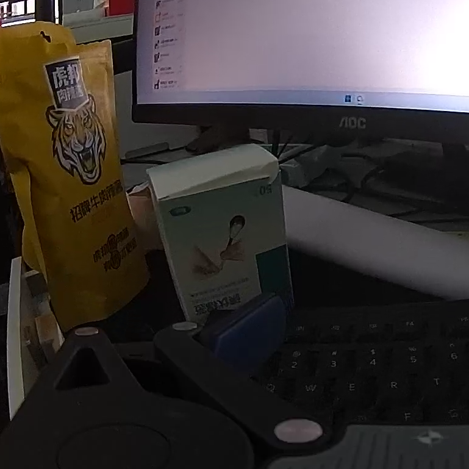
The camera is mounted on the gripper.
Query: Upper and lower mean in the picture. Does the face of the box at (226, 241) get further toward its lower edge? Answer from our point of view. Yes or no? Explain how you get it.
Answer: Normal (right, down, forward): [0.28, 0.46, -0.84]
Result: Yes.
